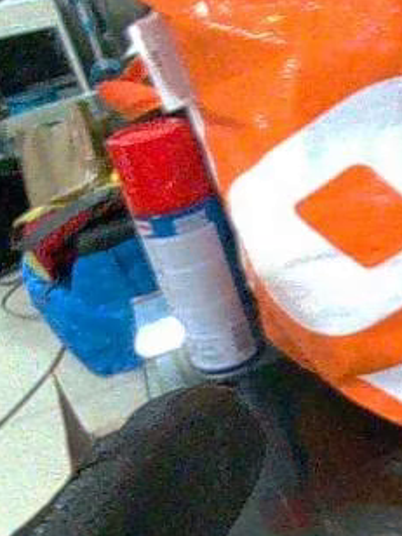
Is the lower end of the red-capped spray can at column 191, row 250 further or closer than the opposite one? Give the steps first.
Ends: lower column 237, row 368; upper column 141, row 123
Axis, upper to lower (right, down, forward): [0.31, 0.86, 0.41]
Result: further
